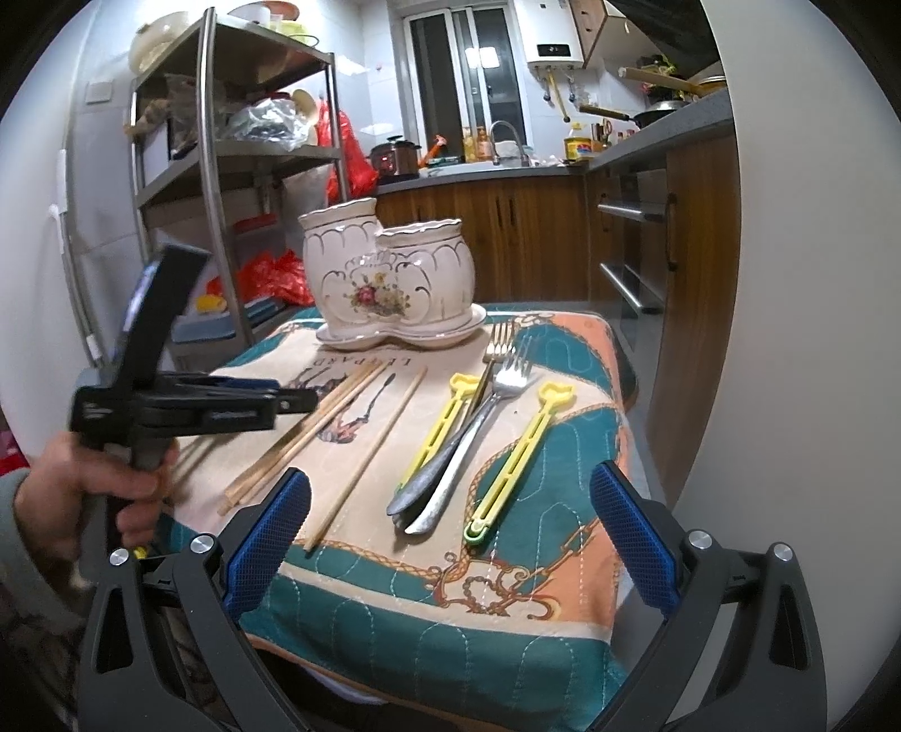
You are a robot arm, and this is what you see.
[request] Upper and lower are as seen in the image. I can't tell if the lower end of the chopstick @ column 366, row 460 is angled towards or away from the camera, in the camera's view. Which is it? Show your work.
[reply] Ends: lower column 308, row 552; upper column 426, row 367
Axis, upper to lower (right, down, forward): [-0.25, 0.46, -0.86]
Result: towards
